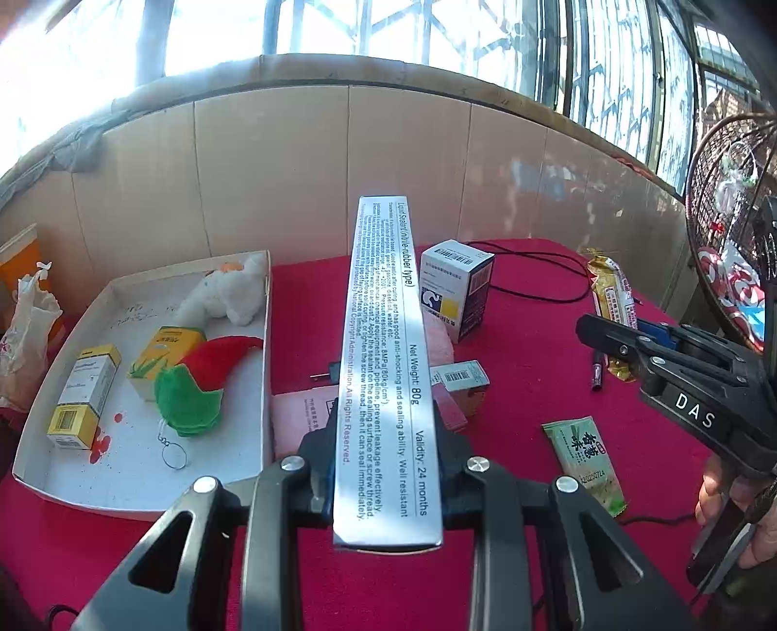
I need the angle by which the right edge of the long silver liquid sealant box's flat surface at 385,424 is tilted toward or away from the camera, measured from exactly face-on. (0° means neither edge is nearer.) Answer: 0°.
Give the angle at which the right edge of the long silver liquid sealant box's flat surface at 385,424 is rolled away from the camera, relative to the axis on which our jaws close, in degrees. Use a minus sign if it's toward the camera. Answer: -1
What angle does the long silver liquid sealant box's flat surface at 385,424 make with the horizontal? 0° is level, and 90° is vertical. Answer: 13°.
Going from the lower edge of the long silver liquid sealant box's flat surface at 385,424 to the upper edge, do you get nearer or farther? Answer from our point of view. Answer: Farther.
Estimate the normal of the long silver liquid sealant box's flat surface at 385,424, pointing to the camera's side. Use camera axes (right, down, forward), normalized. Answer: (0.00, -0.65, -0.76)
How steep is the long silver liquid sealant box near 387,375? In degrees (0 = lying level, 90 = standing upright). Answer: 13°.
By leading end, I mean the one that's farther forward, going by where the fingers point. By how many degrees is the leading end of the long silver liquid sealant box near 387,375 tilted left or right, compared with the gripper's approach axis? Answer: Left by 1°.
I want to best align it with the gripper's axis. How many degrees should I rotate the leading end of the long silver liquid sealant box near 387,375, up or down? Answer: Turn it down by 37°.
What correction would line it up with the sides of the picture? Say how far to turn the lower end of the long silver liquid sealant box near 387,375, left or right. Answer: Turn it left by 1°.
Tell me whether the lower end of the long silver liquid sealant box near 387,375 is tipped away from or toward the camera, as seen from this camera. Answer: Toward.
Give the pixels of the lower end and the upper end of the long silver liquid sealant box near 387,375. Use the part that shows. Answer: 390,551 and 383,196
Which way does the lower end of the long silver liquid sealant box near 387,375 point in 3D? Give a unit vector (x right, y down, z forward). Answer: (0.02, 0.76, -0.65)
